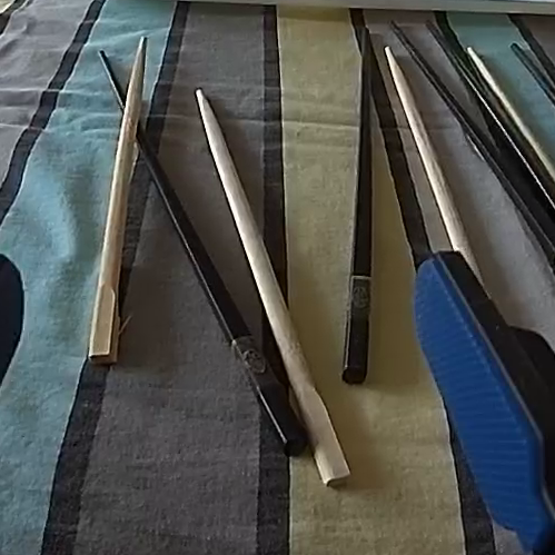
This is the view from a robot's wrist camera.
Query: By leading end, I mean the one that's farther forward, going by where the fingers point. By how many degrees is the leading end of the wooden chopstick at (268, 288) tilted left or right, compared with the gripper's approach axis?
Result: left by 11 degrees
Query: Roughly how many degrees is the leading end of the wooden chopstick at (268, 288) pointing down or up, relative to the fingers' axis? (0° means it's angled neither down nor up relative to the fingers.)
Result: up by 14 degrees
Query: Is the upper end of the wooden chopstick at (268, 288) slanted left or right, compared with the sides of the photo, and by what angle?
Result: left by 20 degrees
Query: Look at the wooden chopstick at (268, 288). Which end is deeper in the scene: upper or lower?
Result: upper
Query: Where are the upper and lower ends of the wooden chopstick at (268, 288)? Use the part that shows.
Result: (198, 90) and (338, 483)
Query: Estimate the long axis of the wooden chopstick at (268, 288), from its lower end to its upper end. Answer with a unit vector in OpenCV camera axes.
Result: x=-0.26, y=-0.70, z=0.66
